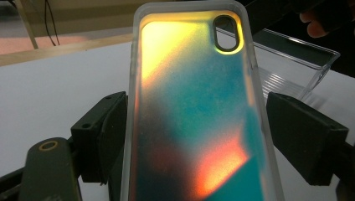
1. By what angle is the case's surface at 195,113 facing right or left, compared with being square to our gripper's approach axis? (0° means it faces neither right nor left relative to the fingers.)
left by 3°
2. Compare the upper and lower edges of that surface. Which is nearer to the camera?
lower
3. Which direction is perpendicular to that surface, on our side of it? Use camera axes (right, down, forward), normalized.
[-0.05, -0.27, -0.96]
